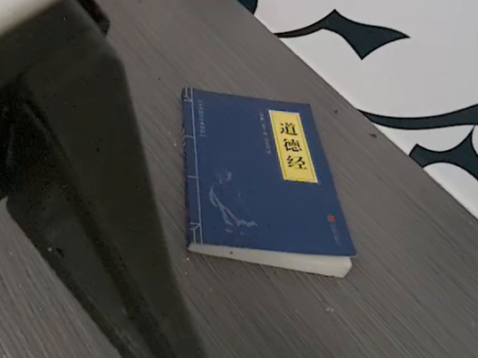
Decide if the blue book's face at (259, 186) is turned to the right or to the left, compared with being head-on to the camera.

Right.

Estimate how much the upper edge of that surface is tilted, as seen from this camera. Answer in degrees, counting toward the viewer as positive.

-46

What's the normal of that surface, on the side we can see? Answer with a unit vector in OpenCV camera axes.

(0.23, -0.70, -0.68)

